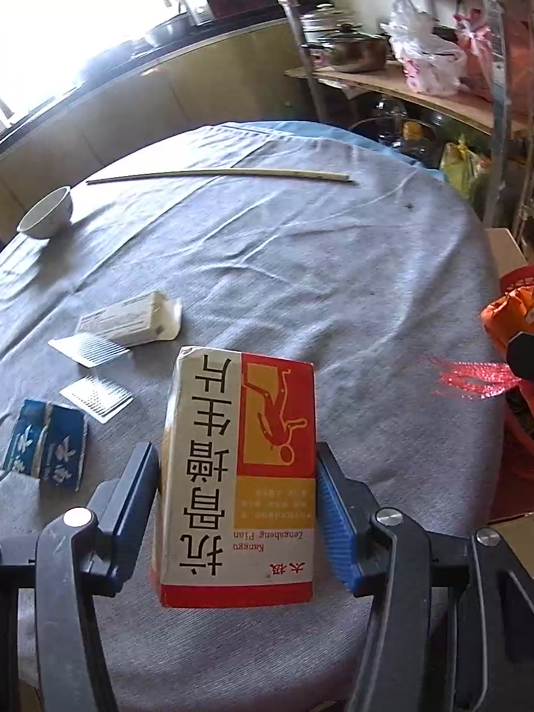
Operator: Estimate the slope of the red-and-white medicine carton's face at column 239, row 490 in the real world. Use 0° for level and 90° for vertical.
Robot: 35 degrees.
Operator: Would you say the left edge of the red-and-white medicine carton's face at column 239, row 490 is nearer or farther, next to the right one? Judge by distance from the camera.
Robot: Nearer.
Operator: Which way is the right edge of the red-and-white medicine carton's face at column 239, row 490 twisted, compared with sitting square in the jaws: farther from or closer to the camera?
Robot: Farther.
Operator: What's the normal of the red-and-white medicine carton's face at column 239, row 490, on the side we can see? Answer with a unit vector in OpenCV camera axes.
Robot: (0.34, -0.38, -0.86)
